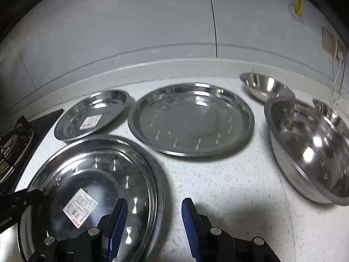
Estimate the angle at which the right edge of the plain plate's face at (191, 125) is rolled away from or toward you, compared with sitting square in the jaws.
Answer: toward by 11°
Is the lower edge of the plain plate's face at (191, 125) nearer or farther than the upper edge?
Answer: nearer
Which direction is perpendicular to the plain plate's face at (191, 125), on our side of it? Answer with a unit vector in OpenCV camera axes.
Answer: [-0.09, -0.75, -0.65]
